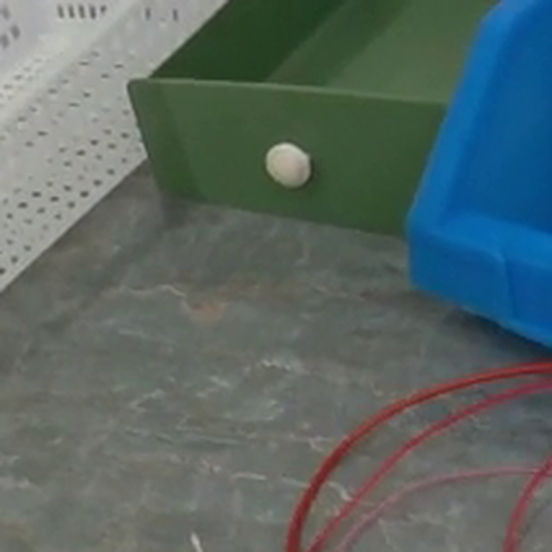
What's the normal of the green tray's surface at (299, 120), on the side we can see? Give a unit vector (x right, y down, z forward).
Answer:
(-0.55, 0.61, -0.56)
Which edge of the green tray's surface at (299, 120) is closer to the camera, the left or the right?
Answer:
The right edge.
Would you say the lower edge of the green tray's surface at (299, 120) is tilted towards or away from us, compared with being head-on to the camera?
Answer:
Away from us.
